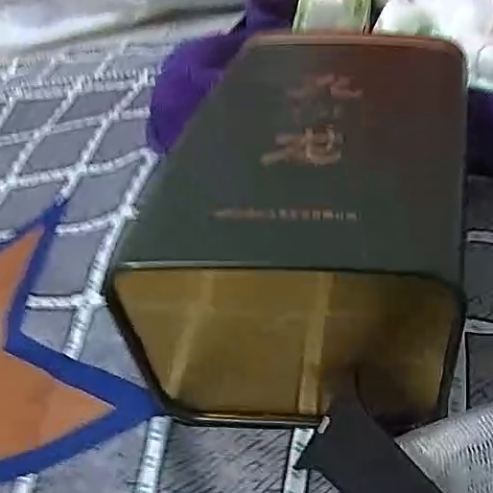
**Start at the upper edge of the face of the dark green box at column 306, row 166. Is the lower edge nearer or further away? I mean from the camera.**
Nearer

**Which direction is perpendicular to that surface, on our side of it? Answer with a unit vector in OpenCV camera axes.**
[-0.15, -0.72, -0.68]

